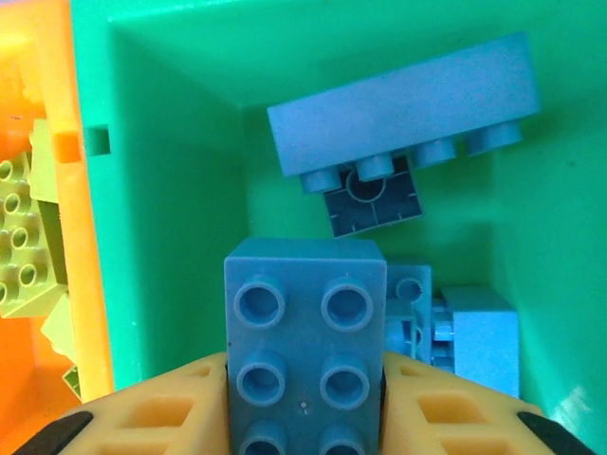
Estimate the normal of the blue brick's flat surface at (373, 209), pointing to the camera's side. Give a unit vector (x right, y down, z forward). (-0.14, 0.14, -0.98)
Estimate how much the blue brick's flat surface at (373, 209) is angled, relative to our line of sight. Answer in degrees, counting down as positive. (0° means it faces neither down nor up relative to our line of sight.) 5
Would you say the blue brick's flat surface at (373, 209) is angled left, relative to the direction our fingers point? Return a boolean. True
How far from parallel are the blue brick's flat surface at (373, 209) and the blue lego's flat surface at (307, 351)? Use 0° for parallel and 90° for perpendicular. 6 degrees
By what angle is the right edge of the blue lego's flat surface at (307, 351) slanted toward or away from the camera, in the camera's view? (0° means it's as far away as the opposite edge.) 2 degrees toward the camera
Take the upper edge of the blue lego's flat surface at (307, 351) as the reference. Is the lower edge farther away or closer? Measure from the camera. Farther away
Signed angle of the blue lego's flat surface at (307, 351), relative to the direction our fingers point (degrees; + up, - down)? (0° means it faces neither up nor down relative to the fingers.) 20
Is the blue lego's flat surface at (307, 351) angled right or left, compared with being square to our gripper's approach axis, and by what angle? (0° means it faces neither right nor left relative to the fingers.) 2 degrees left
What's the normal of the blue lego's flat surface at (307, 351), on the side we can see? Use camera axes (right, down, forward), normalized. (-0.04, 0.09, -0.99)
